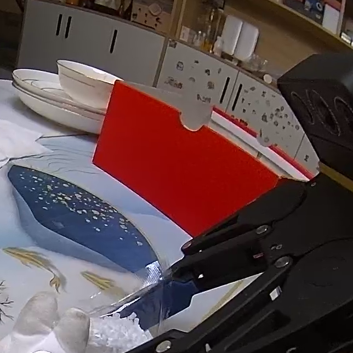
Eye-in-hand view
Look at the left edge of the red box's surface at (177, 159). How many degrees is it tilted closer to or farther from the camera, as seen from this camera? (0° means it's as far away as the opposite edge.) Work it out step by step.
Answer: Normal (right, down, forward): x=-0.47, y=0.05, z=-0.88
Result: 28° farther
